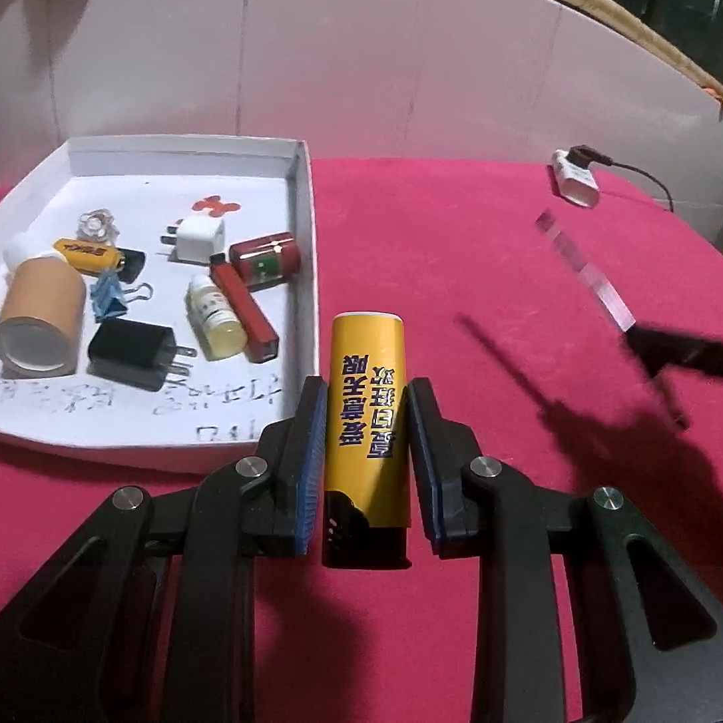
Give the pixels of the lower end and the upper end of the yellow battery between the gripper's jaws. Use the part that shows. (365, 568) and (365, 312)
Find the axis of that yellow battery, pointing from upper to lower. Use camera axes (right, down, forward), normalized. [0.00, 0.92, -0.39]
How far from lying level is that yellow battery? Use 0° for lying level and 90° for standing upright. 17°.
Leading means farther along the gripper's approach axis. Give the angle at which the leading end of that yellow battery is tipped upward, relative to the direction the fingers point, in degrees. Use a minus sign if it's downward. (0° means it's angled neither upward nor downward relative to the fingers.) 42
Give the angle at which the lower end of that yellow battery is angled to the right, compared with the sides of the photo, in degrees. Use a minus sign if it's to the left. 0
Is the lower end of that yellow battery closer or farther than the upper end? Closer.
